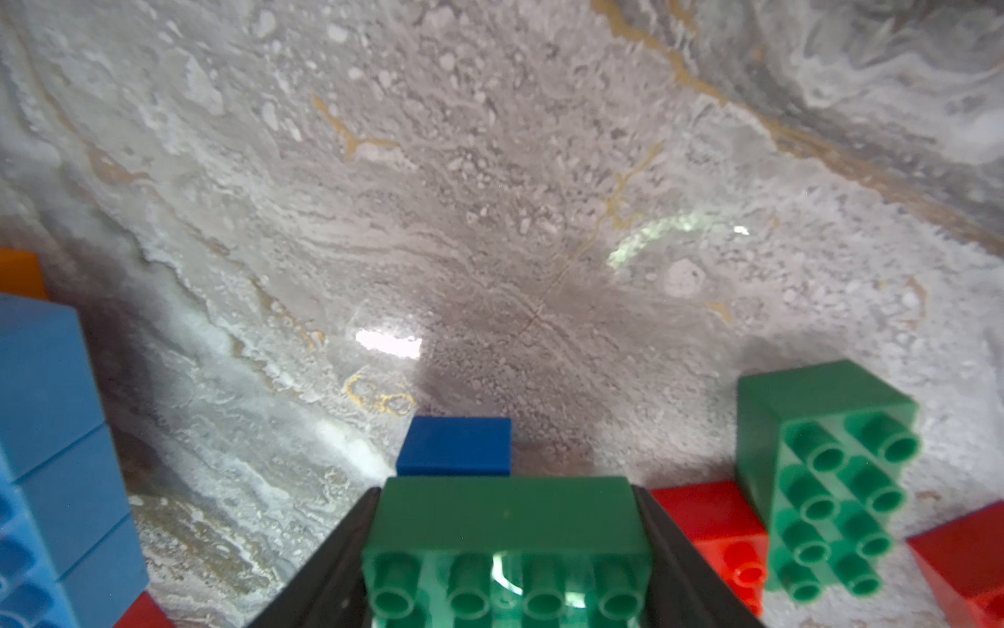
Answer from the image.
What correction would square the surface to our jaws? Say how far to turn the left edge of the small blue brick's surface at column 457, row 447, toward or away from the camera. 0°.
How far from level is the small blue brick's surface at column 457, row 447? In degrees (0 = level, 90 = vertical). 85°.
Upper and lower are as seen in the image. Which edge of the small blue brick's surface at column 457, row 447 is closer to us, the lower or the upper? Lower.
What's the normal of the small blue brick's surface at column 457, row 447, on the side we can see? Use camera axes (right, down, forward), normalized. x=0.00, y=-0.87, z=-0.49
